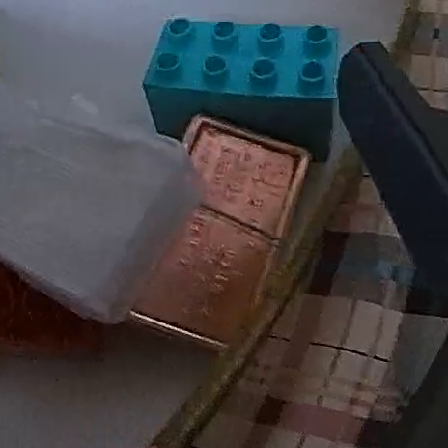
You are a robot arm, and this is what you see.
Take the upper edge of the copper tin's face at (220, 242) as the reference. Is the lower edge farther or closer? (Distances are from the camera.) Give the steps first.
Normal (right, down, forward): (0.17, -0.29, -0.94)
Result: closer
